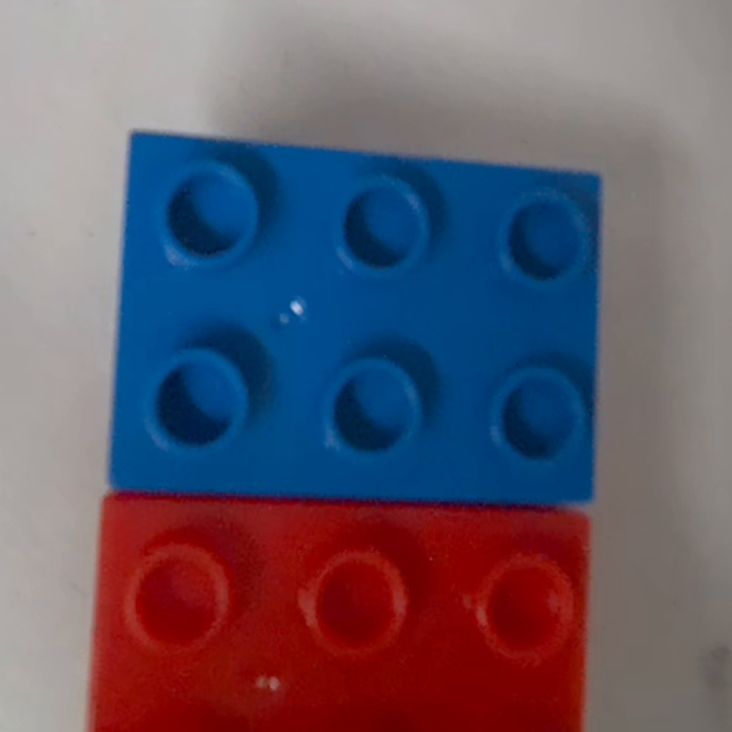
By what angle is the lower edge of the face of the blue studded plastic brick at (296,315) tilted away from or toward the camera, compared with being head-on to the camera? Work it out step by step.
Normal (right, down, forward): x=0.14, y=-0.04, z=-0.99
Result: Toward by 5 degrees

